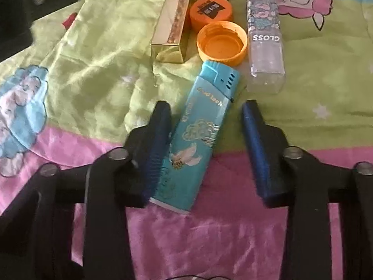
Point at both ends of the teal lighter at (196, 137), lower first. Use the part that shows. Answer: (169, 209) and (222, 64)
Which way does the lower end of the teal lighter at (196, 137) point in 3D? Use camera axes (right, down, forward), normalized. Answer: x=-0.34, y=0.91, z=-0.22
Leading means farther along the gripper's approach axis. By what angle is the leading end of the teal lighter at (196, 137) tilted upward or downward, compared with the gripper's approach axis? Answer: Up by 38 degrees.
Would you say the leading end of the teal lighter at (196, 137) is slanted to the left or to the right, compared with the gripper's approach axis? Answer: Right.
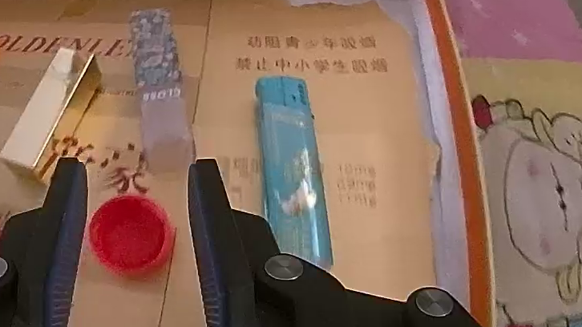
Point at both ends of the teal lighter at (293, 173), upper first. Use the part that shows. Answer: (277, 74) and (305, 271)
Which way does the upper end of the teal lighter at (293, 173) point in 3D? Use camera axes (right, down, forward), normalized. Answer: x=-0.15, y=-0.92, z=0.37
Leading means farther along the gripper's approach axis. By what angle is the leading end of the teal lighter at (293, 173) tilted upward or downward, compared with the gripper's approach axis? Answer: Up by 38 degrees.
